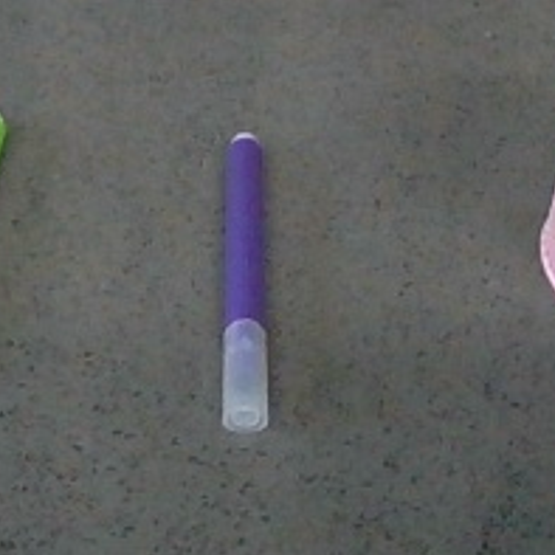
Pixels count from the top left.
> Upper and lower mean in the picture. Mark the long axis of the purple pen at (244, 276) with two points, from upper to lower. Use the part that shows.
(245, 133) and (244, 429)
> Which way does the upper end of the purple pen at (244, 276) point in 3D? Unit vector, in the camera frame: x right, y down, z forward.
x=-0.02, y=-0.74, z=0.68
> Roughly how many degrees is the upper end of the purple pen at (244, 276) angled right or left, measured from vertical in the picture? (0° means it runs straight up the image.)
0°.
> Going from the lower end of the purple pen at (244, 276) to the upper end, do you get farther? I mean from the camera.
Yes.
